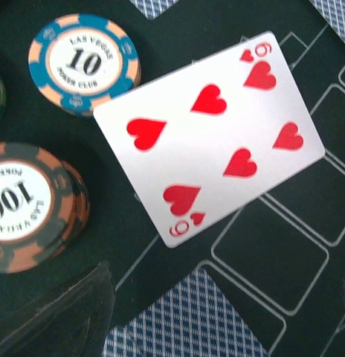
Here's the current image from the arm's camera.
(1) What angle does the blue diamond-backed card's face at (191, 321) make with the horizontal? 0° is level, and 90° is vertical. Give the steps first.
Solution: Normal (right, down, forward): (0.02, -0.16, -0.99)
Up: (0.02, -0.16, -0.99)
Result: 0 degrees
